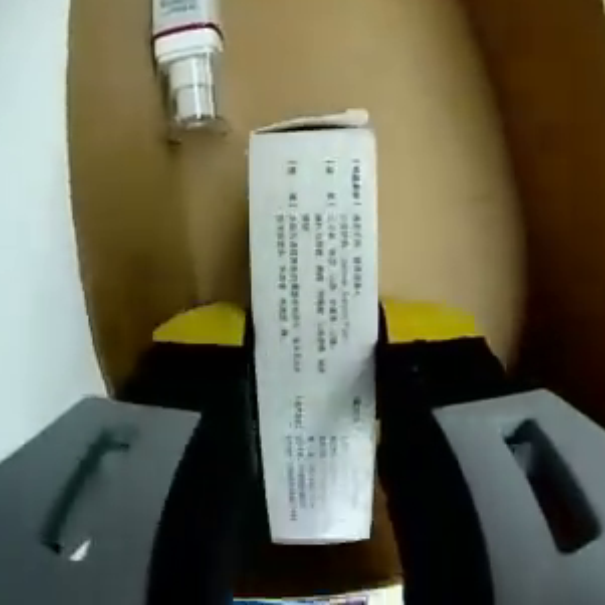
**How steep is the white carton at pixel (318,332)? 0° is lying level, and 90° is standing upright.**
2°

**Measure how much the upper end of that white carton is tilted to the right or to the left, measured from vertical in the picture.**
Left by 3°

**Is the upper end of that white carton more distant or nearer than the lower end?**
Nearer

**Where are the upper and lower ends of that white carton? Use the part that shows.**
(306,113) and (331,544)

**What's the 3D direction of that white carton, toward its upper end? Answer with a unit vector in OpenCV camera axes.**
x=-0.05, y=-0.98, z=-0.22

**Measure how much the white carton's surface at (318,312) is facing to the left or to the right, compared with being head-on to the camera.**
Right by 3°

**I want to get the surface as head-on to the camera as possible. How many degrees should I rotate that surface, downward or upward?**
Turn it up by 14°

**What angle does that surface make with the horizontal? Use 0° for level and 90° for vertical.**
4°

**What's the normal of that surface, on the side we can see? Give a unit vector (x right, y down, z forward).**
x=0.01, y=0.21, z=-0.98

